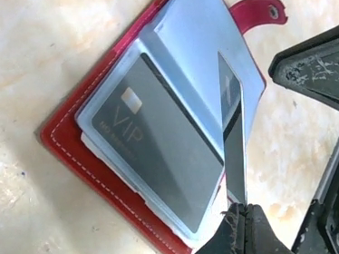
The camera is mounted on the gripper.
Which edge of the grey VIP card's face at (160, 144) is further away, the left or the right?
Right

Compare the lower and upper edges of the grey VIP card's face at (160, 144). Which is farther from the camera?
Upper

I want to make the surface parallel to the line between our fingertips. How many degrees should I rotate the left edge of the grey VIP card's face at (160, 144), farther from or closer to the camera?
Turn it 57° farther from the camera

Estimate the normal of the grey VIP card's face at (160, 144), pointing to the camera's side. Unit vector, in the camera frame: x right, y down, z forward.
x=0.72, y=-0.14, z=-0.68

